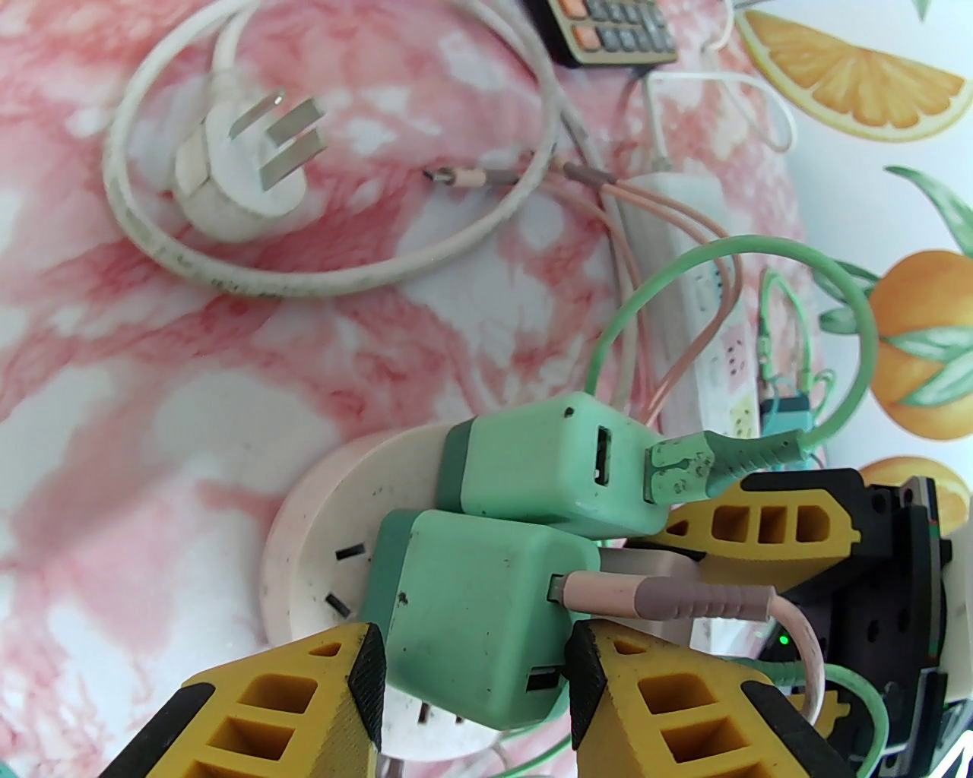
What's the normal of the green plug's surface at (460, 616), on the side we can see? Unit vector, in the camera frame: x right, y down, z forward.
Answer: x=-0.61, y=-0.37, z=-0.70
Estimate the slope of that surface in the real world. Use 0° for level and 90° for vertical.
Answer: 82 degrees
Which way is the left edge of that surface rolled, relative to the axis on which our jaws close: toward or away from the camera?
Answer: away from the camera
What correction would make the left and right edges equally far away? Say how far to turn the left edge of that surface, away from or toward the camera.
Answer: turn it 40 degrees toward the camera
